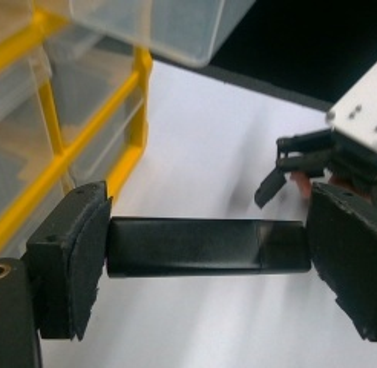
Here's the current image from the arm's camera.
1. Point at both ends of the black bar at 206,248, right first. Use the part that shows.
309,247 and 108,249
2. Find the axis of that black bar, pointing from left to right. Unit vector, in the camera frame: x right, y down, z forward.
x=0.99, y=0.01, z=0.12
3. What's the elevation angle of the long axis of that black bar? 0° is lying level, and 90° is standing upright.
3°
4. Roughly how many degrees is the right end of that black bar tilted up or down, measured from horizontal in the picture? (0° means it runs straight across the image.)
0°
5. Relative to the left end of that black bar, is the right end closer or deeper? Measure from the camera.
Deeper
